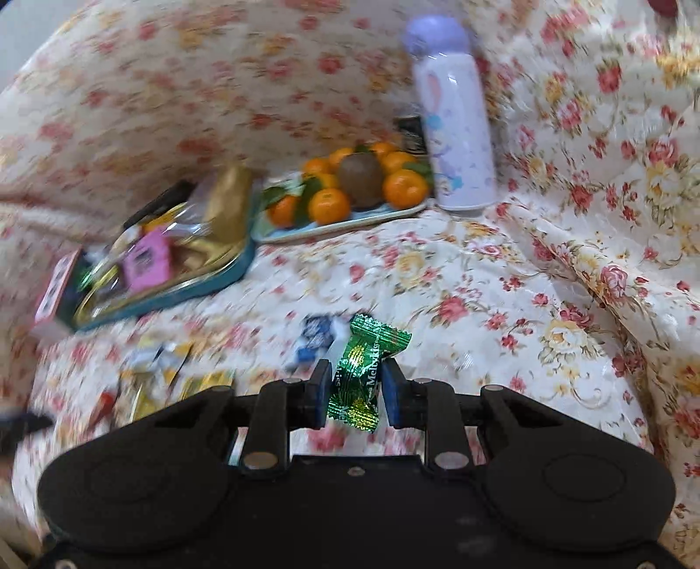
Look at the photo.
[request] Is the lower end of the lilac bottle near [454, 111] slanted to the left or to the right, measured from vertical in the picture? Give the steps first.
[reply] Ends: lower [470, 210]; upper [429, 15]
Result: right
